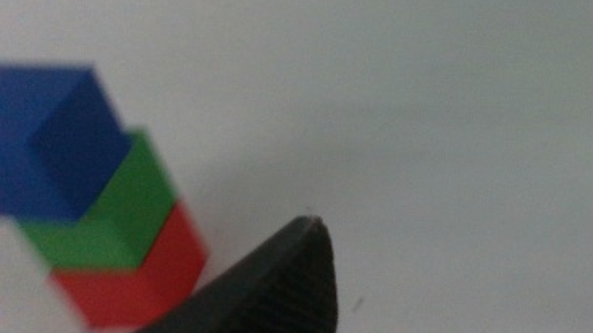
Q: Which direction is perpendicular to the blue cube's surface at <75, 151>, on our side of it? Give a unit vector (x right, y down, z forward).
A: (0.90, 0.06, -0.44)
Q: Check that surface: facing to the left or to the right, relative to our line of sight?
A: right
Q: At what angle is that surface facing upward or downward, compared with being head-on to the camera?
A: down by 5 degrees
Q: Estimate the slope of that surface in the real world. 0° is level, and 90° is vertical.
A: 88 degrees
